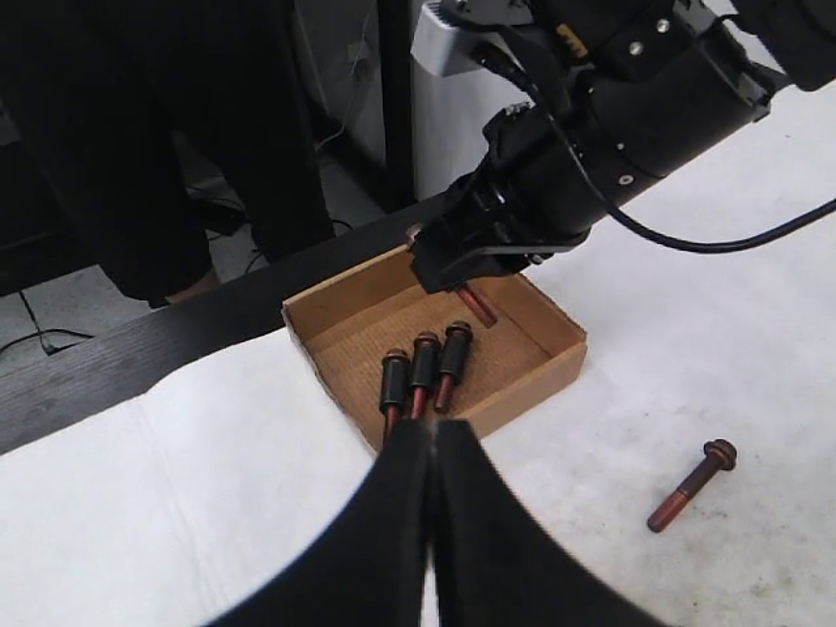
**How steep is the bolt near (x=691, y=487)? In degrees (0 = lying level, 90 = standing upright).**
4°

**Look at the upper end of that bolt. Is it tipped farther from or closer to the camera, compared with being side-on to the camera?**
farther from the camera

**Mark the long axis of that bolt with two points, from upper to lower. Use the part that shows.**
(x=731, y=444) and (x=651, y=529)

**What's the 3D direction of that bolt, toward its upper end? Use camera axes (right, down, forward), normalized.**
(0.76, -0.52, 0.38)

